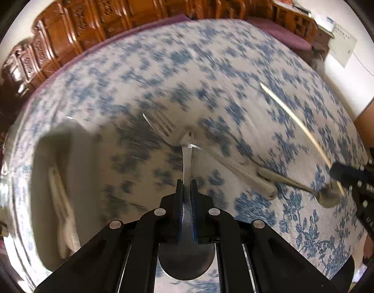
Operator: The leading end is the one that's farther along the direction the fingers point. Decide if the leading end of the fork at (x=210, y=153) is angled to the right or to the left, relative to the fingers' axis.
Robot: Left.
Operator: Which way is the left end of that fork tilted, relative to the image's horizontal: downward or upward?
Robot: Up.
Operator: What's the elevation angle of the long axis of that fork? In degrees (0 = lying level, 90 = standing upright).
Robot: 0 deg.
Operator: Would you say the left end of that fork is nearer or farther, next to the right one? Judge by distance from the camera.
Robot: Farther.
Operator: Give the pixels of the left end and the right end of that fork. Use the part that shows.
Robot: (x=142, y=114) and (x=277, y=193)
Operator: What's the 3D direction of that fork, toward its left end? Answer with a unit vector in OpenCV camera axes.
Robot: [-0.82, -0.48, 0.31]
